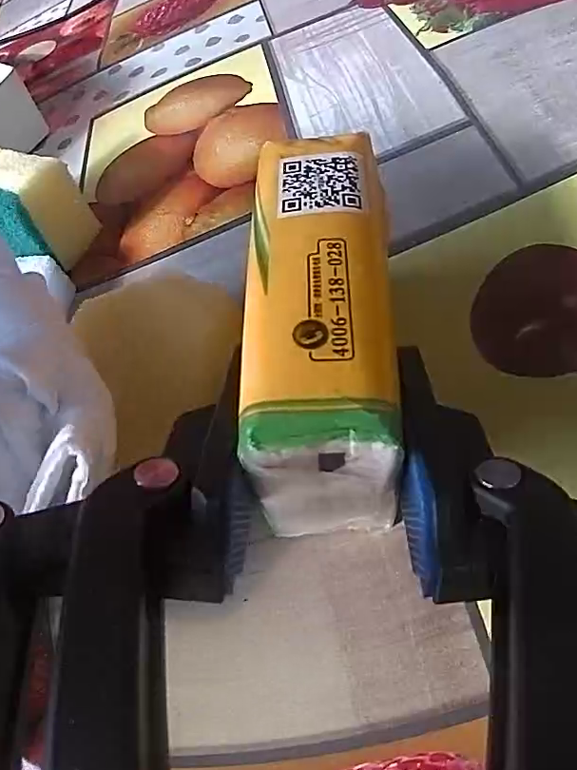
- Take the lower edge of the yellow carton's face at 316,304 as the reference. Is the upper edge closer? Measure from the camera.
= no
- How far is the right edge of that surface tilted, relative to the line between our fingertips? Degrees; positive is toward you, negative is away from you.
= 4
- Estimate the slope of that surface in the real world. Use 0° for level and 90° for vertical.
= 16°
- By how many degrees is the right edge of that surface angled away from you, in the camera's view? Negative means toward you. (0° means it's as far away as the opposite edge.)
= -5
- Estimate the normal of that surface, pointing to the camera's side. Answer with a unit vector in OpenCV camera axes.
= (-0.12, -0.34, -0.93)
